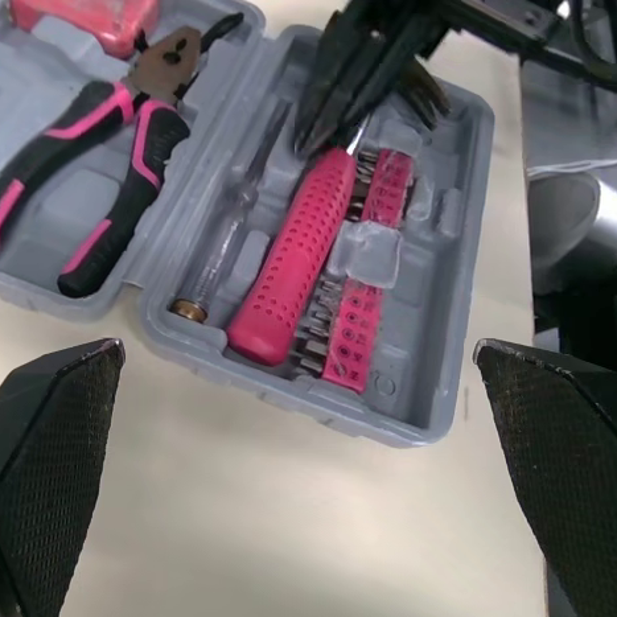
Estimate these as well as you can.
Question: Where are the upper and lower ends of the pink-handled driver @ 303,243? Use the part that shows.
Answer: 360,118 and 250,359

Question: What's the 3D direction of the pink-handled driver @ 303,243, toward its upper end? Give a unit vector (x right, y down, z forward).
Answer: (0.33, -0.80, 0.50)

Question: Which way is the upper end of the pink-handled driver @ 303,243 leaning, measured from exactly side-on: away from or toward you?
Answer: Away from me.

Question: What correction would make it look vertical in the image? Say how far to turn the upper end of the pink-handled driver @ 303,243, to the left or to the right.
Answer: Turn it to the left by 25°.

